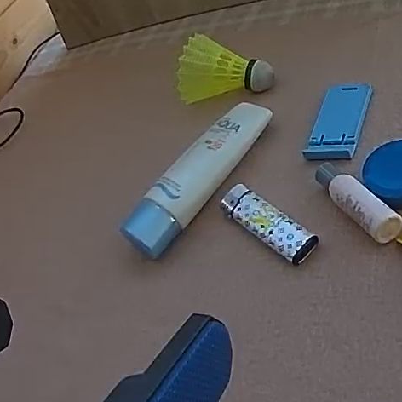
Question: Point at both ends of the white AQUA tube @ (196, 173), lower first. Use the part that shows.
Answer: (134, 246) and (262, 103)

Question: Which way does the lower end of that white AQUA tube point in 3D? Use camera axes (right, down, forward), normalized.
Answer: x=-0.64, y=0.72, z=-0.28

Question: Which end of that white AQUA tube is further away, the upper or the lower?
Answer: upper

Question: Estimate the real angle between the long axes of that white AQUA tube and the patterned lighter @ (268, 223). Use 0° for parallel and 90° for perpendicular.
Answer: 80°

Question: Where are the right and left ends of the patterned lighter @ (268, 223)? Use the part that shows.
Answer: (311, 254) and (226, 193)

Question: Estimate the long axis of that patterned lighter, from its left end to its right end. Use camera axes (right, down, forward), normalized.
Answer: x=0.51, y=0.41, z=-0.75

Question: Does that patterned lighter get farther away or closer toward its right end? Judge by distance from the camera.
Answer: closer

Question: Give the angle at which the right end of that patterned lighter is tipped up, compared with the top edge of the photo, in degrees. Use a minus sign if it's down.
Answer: -36

